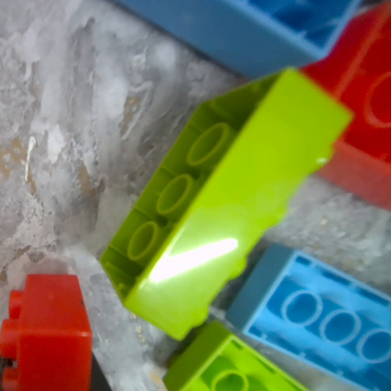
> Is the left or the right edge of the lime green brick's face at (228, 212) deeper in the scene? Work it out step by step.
Normal (right, down, forward): (0.51, 0.12, -0.85)
Result: The right edge
